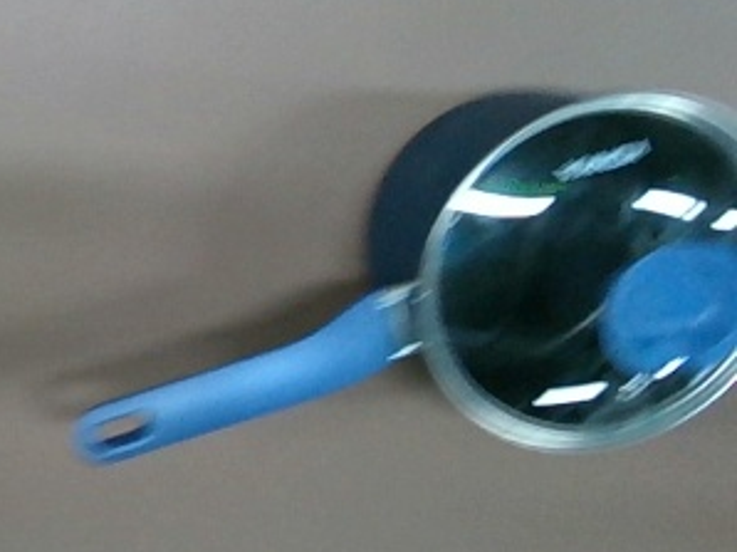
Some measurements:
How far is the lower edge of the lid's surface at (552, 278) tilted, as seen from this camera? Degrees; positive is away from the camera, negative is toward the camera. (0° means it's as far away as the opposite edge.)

20

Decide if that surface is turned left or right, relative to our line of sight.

Right.

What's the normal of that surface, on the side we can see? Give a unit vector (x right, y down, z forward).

(0.20, 0.32, -0.93)

